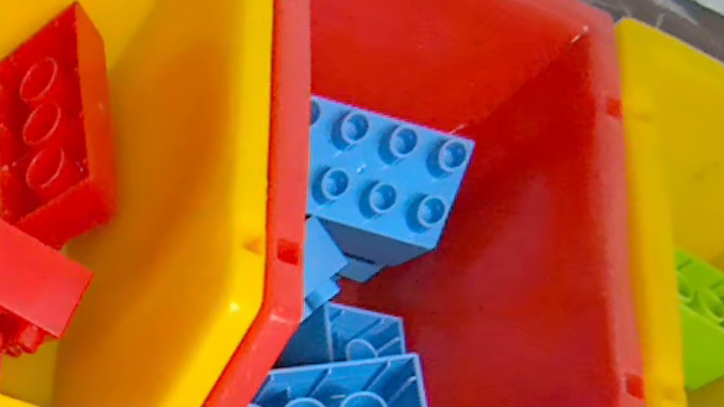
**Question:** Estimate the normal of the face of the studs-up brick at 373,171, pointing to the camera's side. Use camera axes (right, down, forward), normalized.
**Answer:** (0.50, -0.24, -0.83)

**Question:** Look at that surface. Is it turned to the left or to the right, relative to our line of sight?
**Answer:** Right

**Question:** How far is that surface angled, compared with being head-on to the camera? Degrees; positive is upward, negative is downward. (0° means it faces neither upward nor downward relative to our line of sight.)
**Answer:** 18

